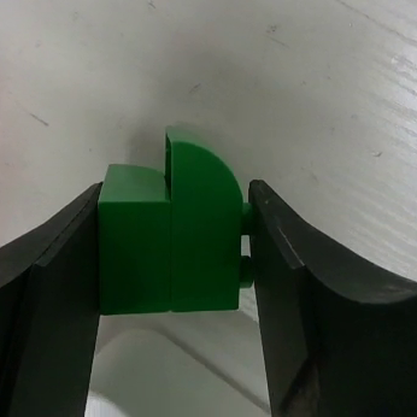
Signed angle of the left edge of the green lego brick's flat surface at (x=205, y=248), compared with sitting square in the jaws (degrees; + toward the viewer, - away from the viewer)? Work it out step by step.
Normal (right, down, forward): (0.17, 0.26, -0.95)
Line between the fingertips: (1.00, -0.01, 0.01)
Result: 9

